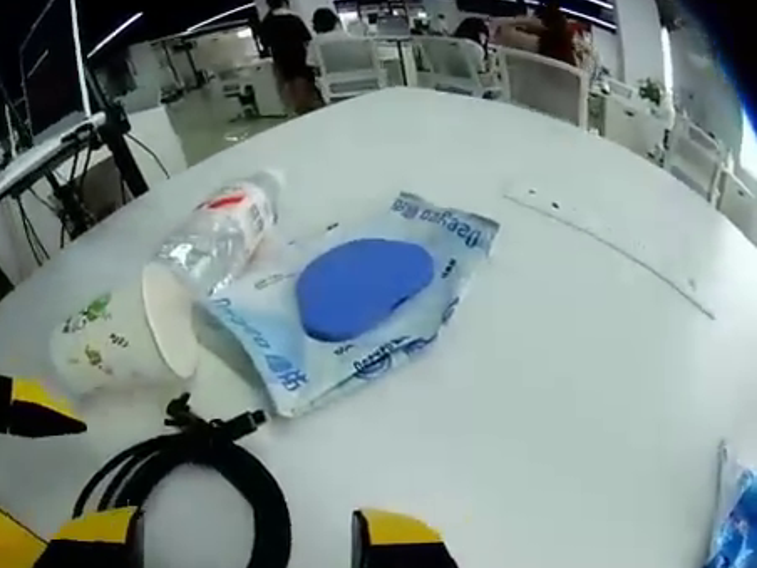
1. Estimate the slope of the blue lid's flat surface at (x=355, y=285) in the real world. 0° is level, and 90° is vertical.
3 degrees.
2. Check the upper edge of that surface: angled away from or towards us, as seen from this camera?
Away from us.
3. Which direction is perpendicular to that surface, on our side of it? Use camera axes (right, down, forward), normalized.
[0.02, -0.74, -0.67]
